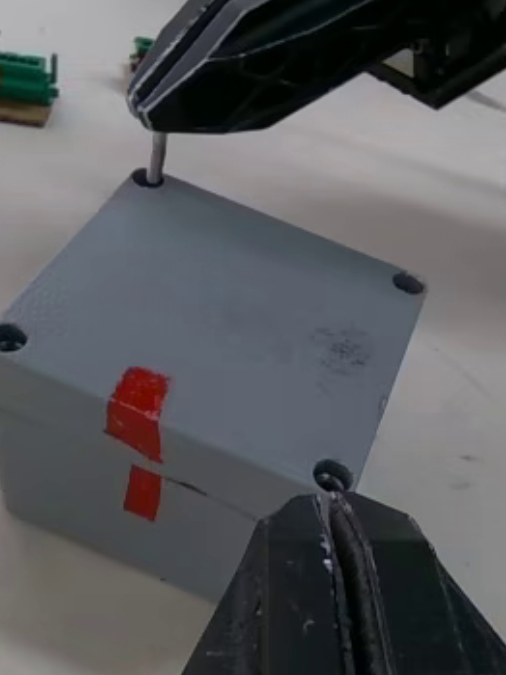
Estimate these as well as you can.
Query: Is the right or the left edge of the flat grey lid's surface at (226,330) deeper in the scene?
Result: Right
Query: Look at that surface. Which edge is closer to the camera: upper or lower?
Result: Lower
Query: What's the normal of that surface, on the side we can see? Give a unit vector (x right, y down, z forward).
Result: (0.20, -0.70, -0.69)
